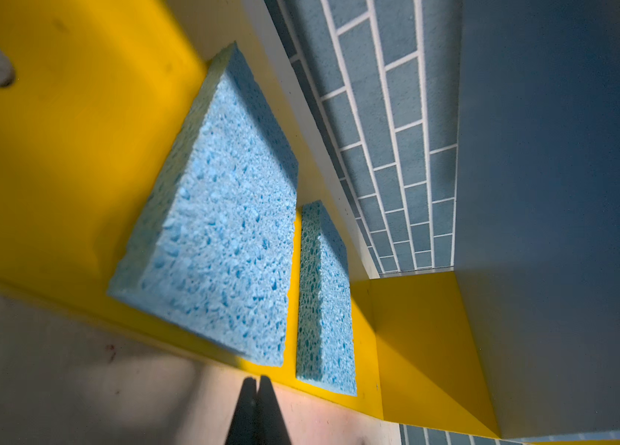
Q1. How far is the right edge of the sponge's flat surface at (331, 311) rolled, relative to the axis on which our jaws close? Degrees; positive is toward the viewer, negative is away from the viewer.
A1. -56

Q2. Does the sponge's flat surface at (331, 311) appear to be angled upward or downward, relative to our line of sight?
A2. Up.

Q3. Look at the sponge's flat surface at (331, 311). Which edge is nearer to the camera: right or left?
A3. Left.

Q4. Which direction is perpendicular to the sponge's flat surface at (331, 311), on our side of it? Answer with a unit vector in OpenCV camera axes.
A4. [0.92, -0.21, -0.32]

